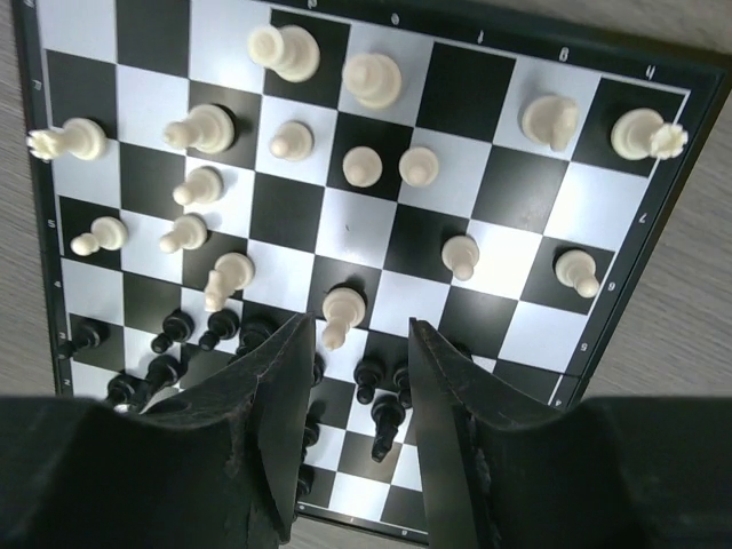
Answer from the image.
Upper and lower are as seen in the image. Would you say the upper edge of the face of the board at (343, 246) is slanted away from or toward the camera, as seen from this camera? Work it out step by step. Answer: Normal (right, down, forward): x=-0.13, y=0.38, z=-0.91
Result: toward
